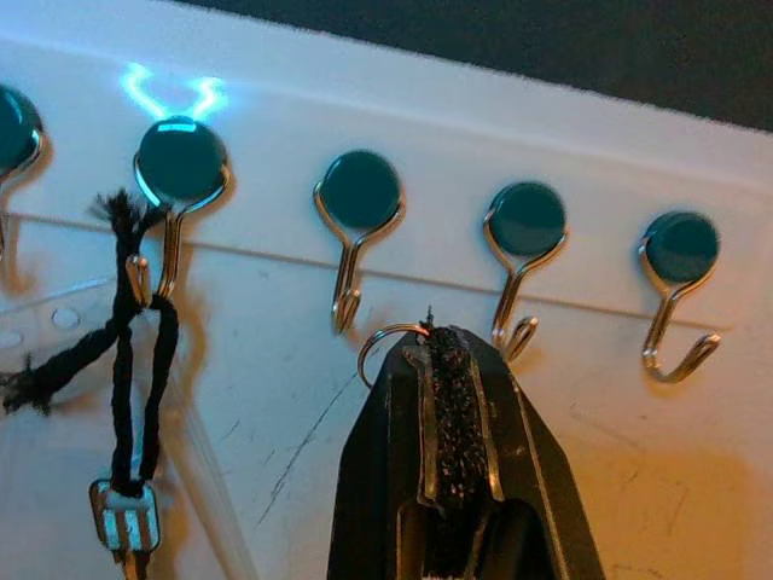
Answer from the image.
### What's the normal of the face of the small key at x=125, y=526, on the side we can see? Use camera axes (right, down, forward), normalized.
(-0.05, 0.07, -1.00)

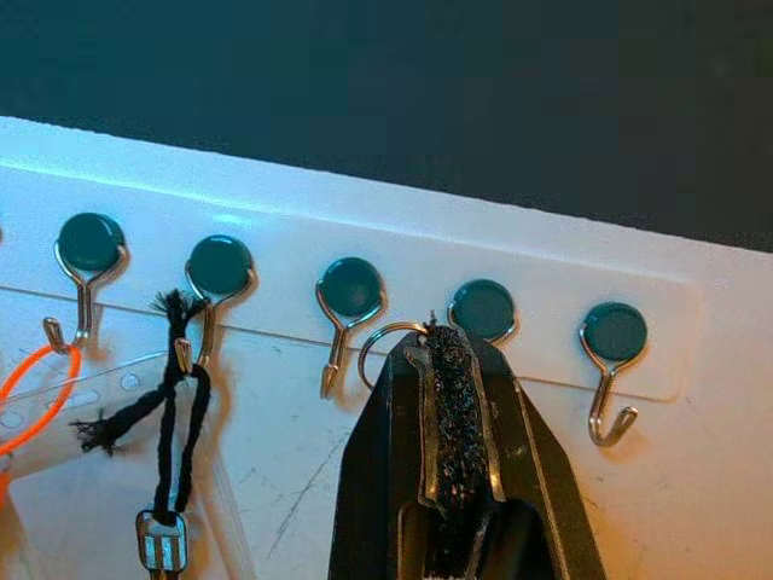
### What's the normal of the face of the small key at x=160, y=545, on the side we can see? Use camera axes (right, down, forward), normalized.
(-0.15, -0.01, -0.99)

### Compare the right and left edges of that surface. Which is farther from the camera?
Left

